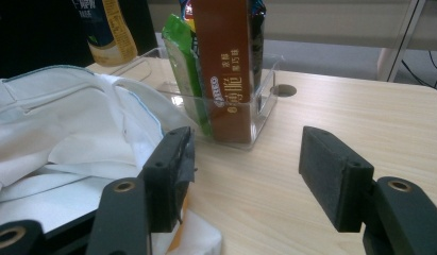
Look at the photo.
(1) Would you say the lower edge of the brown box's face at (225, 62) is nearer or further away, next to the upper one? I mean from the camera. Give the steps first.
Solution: Normal (right, down, forward): x=-0.17, y=0.62, z=-0.77
Result: further away
